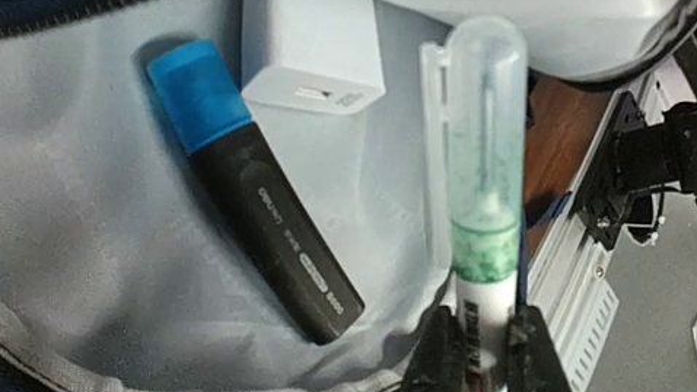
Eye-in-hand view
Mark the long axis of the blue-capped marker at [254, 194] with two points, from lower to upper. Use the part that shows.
[347, 330] and [175, 48]
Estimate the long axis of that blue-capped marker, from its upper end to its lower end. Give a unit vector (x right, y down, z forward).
(0.52, 0.84, 0.15)
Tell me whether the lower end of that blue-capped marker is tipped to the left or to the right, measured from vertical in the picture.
to the right
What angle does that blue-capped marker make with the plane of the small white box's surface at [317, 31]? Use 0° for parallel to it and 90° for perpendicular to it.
0°
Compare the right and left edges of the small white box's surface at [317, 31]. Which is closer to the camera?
the left edge
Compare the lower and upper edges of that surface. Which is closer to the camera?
the lower edge
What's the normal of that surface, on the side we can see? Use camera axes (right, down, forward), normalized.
(0.51, -0.17, -0.85)
